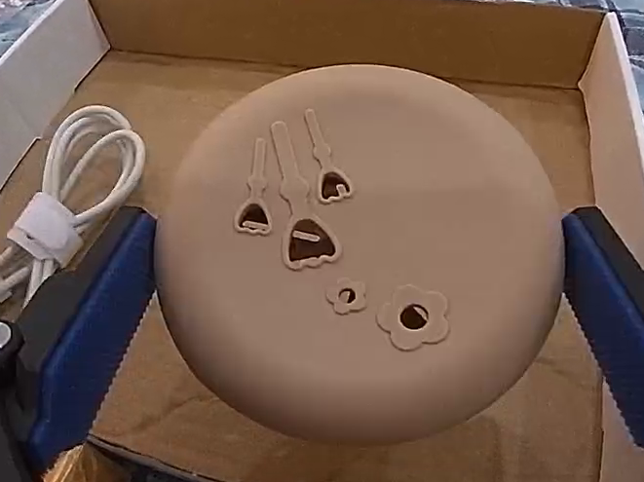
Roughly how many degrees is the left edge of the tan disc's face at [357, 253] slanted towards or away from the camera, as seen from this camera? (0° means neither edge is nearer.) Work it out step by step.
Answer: Normal (right, down, forward): (-0.10, -0.30, -0.95)
Result: away from the camera by 3°
